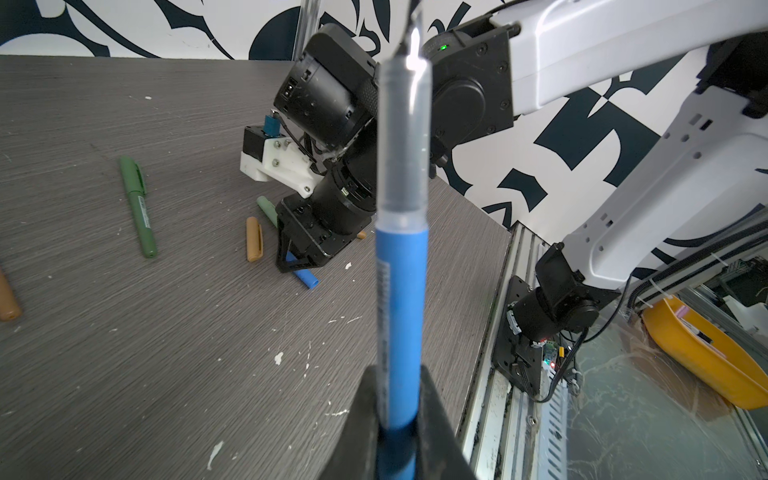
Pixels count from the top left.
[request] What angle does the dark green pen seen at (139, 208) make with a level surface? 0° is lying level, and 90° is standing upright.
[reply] 1 deg
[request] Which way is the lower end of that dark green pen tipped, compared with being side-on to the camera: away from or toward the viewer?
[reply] toward the viewer
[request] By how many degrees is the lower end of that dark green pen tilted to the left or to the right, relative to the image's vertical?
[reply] 12 deg to the right
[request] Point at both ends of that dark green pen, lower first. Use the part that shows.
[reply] (149, 258) and (128, 156)
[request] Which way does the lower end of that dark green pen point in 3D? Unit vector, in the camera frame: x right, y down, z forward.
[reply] (0.52, 0.76, -0.39)
